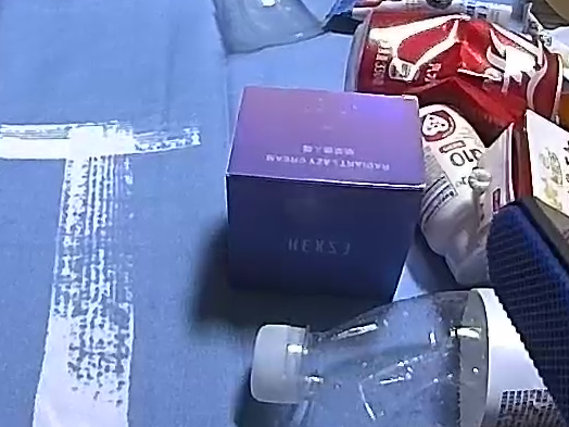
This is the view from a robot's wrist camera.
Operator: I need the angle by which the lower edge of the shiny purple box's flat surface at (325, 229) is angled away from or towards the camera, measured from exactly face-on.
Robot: Away by 50 degrees
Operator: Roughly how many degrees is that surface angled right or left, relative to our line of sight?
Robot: Left by 5 degrees
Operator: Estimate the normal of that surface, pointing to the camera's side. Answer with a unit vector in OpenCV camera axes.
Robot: x=-0.10, y=0.75, z=-0.65
